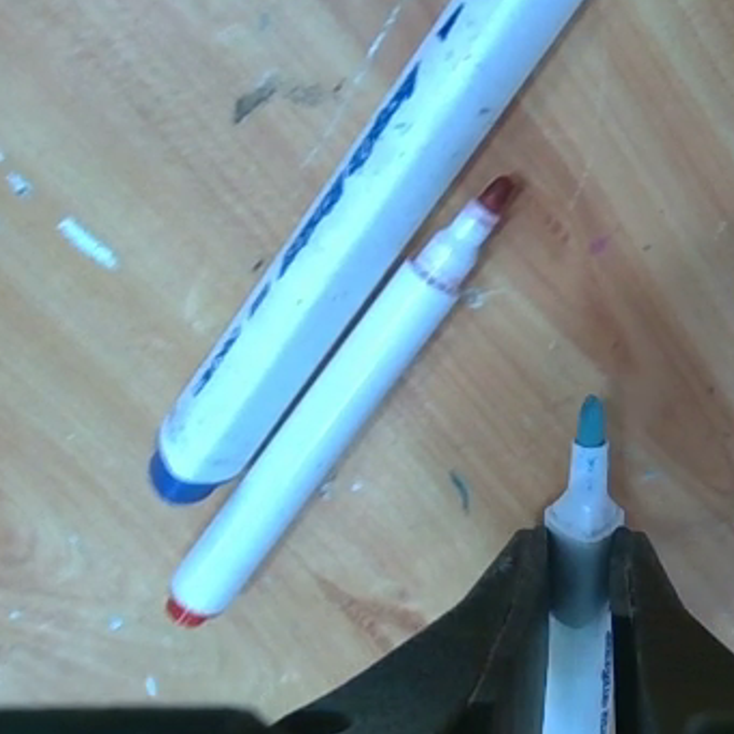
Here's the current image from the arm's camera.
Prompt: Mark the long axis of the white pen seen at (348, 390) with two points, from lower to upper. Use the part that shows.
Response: (177, 622) and (509, 176)

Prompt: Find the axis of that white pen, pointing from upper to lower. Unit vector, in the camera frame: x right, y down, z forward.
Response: [-0.54, 0.75, 0.39]

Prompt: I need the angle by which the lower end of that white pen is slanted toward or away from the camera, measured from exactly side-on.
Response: Away by 27 degrees

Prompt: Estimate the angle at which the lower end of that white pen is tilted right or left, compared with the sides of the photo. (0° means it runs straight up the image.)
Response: Left by 37 degrees

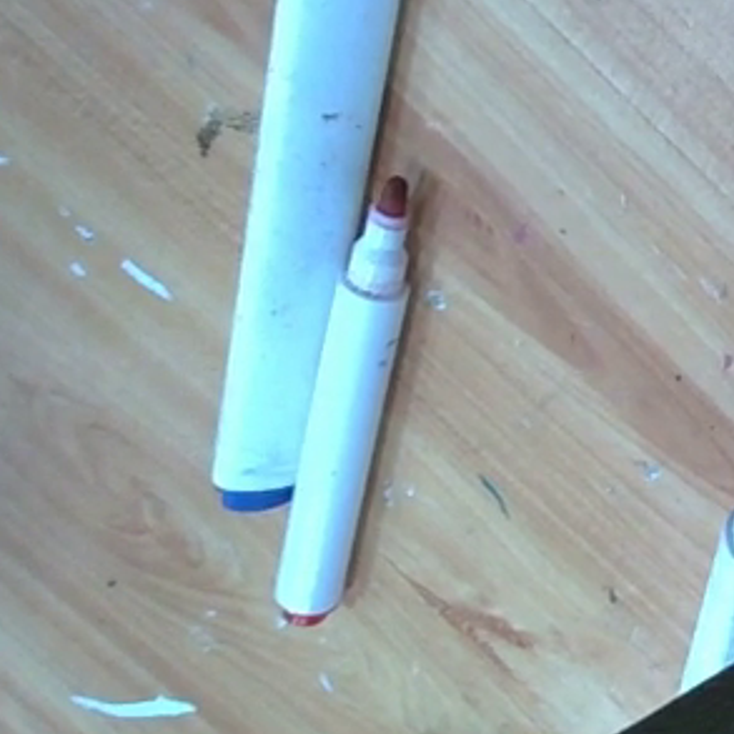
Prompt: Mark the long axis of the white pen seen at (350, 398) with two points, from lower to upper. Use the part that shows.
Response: (301, 625) and (398, 176)

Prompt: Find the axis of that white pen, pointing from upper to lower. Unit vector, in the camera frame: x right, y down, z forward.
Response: [-0.16, 0.78, 0.61]

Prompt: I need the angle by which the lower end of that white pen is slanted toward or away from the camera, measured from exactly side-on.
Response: Away by 41 degrees

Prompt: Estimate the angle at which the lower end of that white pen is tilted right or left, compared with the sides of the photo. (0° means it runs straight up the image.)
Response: Left by 12 degrees

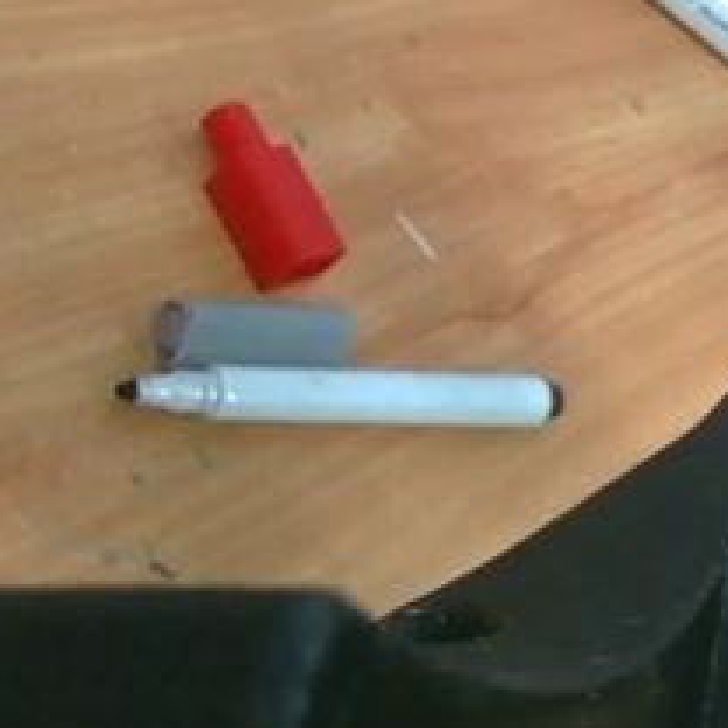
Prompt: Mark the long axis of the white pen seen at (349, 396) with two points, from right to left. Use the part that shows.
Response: (562, 402) and (116, 391)

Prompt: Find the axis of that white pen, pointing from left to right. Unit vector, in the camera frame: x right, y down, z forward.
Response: [0.83, 0.06, 0.55]

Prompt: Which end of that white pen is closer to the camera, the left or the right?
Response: Left

